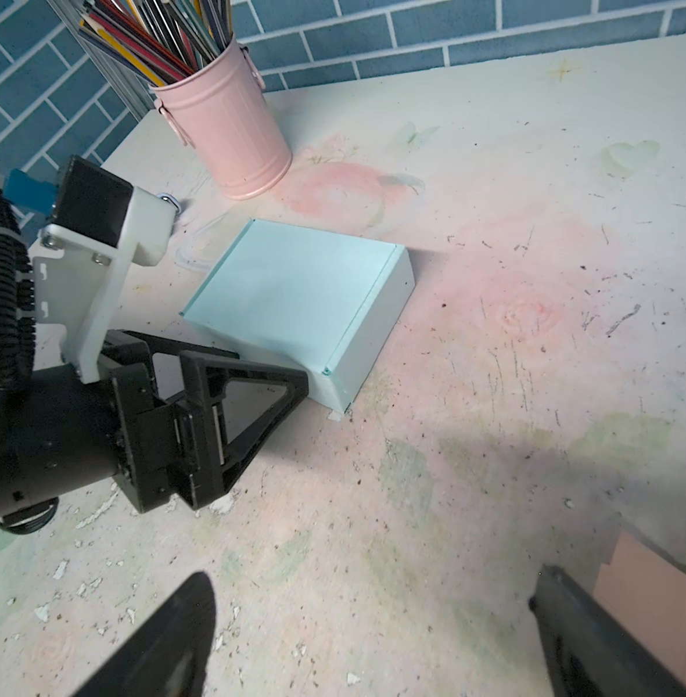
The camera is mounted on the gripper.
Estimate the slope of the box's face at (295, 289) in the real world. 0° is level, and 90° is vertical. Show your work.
Normal (right, down, forward): x=-0.34, y=-0.53, z=-0.78
Up: x=-0.35, y=-0.53, z=-0.77
Result: 1°
